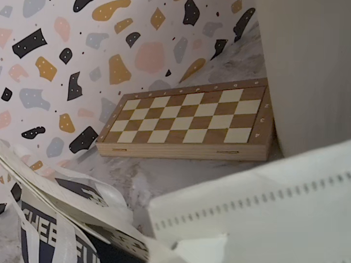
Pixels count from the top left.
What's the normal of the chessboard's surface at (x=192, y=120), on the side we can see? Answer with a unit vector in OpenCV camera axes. [-0.25, -0.74, -0.63]
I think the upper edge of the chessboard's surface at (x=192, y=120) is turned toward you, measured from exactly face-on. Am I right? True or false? False.
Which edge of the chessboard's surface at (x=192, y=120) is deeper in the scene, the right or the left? Left.
